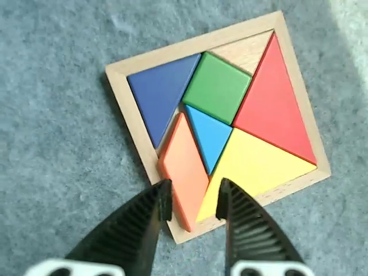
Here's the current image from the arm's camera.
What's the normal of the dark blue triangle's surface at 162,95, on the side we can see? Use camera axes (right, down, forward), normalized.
[0.19, 0.03, -0.98]
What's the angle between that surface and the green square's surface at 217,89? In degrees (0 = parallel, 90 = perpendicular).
0°
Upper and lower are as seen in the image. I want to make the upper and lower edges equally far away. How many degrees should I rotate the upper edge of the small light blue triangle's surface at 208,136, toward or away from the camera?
turn it 2° away from the camera
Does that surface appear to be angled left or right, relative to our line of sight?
right
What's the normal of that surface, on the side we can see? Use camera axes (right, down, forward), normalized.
[0.17, 0.04, -0.98]
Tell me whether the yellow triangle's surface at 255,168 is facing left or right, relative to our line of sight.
right
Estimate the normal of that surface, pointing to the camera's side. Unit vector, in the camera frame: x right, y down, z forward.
[0.18, 0.05, -0.98]
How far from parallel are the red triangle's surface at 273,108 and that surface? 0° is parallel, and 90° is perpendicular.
1°
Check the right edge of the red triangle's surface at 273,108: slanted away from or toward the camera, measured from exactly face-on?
away
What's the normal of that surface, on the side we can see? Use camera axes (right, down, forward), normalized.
[0.19, 0.03, -0.98]
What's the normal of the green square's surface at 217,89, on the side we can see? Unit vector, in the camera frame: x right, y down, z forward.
[0.18, 0.03, -0.98]
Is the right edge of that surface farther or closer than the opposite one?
farther
